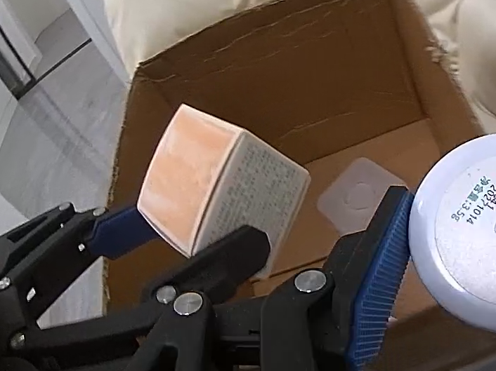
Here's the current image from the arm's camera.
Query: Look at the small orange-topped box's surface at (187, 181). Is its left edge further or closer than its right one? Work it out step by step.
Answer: Normal (right, down, forward): x=-0.67, y=-0.33, z=-0.67
Result: Further
